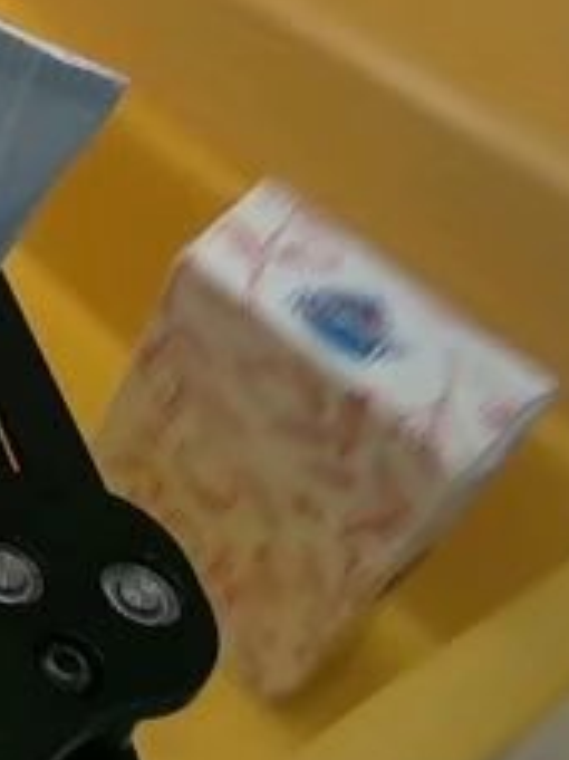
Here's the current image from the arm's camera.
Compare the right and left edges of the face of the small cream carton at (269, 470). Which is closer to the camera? Right.
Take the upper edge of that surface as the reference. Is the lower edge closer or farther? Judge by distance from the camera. Farther.
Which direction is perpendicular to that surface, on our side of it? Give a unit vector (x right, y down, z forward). [-0.57, 0.48, -0.67]
